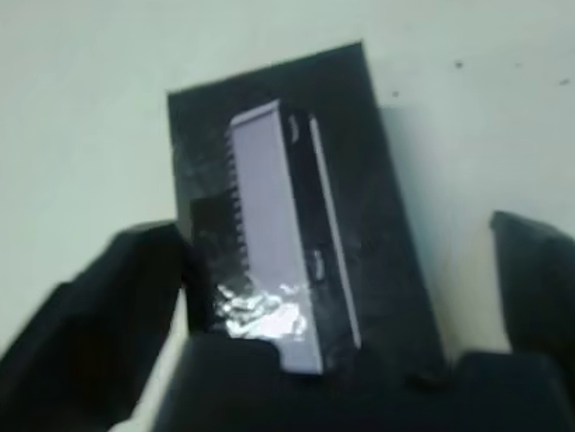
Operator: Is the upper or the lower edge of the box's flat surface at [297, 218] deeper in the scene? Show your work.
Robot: Normal (right, down, forward): [-0.27, -0.35, -0.90]
Result: Upper.
